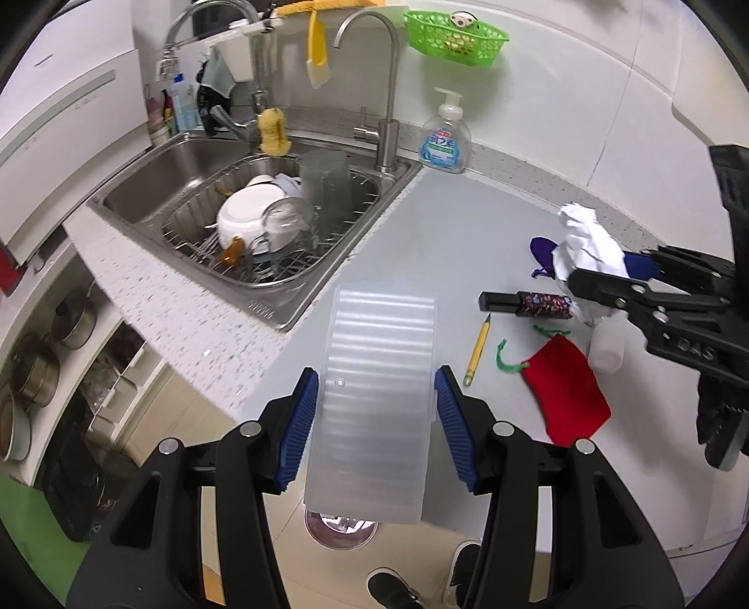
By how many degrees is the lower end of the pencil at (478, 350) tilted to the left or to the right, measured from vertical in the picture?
left by 18°
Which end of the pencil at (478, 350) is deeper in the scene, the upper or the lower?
upper
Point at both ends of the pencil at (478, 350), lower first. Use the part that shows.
(465, 386) and (489, 313)
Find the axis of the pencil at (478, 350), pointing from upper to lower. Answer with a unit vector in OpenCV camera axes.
x=-0.46, y=0.72, z=-0.53
